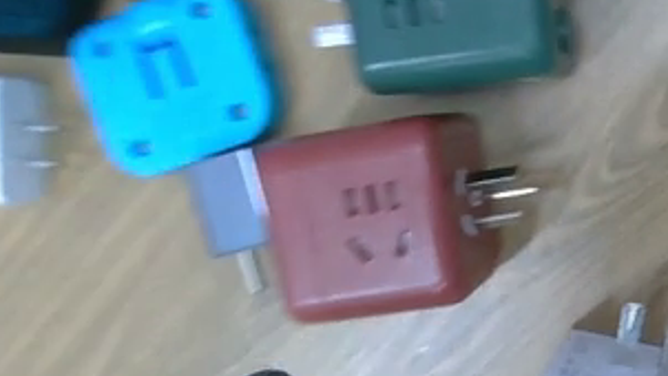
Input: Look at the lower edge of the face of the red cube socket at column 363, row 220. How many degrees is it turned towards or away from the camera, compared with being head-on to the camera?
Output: 7 deg away
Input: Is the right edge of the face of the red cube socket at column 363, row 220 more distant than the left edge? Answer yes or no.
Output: No
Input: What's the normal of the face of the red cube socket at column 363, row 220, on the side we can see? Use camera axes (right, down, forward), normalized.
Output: [-0.39, 0.09, -0.92]
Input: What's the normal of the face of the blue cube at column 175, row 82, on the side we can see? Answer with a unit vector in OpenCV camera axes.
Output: [-0.36, 0.08, -0.93]
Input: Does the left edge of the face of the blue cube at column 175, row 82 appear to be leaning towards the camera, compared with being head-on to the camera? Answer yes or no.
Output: No
